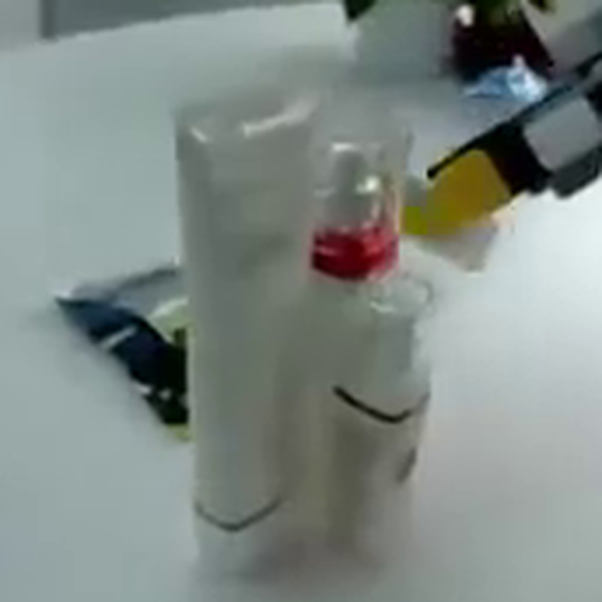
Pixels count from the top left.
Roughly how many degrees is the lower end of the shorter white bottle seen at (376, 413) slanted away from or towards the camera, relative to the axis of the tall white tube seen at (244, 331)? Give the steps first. Ends: lower (358, 553); upper (389, 273)
Axis, upper to lower (right, down, forward): [-0.03, 0.90, 0.43]
Other ends: lower (240, 569); upper (245, 95)
Other axis, upper to lower: [-0.05, 0.87, 0.49]
Result: towards the camera by 4°
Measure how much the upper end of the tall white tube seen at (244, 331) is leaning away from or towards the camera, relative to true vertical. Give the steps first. Ends: upper (245, 95); lower (240, 569)
Axis, lower to upper (right, down, forward): [0.05, -0.87, -0.49]
Up: [0.07, -0.86, -0.51]
Result: away from the camera by 1°
